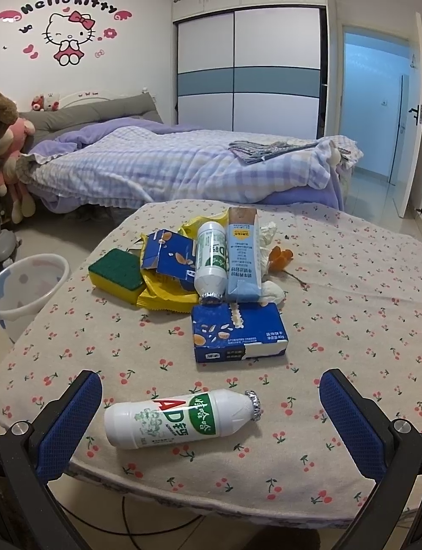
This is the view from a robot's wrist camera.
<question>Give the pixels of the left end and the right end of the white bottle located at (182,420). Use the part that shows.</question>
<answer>(104,428) and (259,404)</answer>
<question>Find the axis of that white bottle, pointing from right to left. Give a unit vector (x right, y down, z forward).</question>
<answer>x=-0.97, y=0.10, z=-0.20</answer>
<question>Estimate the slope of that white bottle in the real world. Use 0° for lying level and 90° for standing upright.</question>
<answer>2°.</answer>
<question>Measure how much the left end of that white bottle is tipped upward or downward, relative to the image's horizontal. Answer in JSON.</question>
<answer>{"direction": "down", "degrees": 9}</answer>
